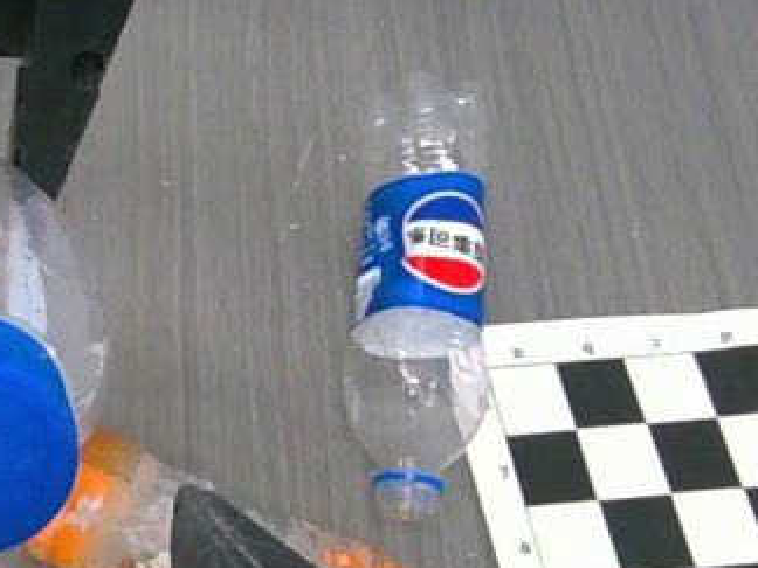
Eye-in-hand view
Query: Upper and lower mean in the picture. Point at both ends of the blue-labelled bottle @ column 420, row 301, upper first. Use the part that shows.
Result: column 431, row 73 and column 409, row 521
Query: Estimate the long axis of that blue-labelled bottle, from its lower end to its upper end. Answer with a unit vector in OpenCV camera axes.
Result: x=0.04, y=-0.90, z=0.43
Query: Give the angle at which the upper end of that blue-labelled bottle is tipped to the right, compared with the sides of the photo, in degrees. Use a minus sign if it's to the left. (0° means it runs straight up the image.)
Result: 3
